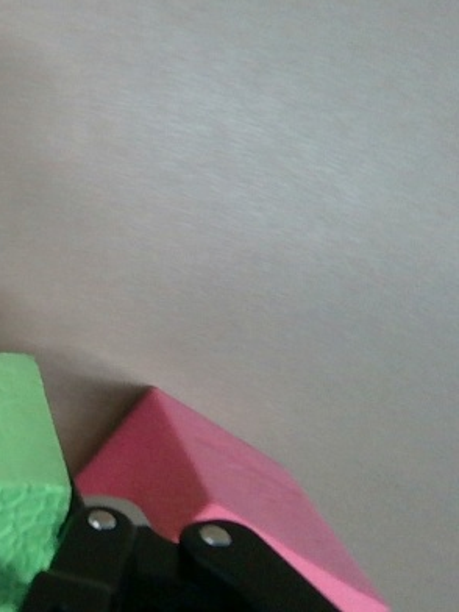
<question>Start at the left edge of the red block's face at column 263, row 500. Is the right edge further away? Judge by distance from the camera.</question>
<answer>Yep</answer>
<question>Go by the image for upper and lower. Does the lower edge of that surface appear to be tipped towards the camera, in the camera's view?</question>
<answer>Yep</answer>
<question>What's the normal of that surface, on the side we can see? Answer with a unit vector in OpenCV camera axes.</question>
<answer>(0.63, -0.77, -0.10)</answer>
